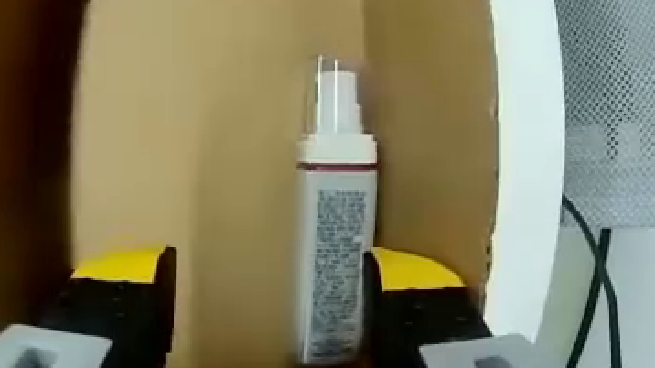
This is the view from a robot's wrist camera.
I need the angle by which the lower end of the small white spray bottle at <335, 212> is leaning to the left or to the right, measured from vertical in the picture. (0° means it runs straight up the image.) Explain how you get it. Ends: lower <328, 365>; upper <335, 57>
Result: Left by 1°.
